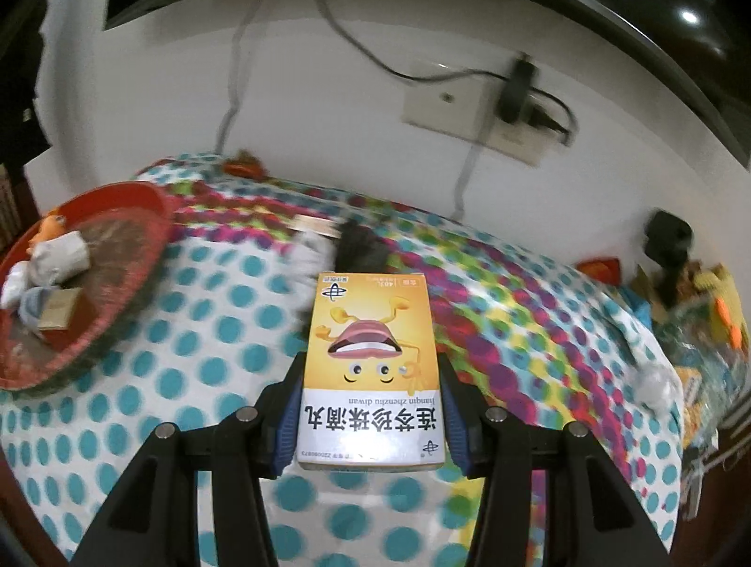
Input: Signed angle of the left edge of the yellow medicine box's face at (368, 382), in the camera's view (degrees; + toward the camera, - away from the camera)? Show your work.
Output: Normal (right, down, forward): [0.03, -0.64, -0.77]
Result: 1
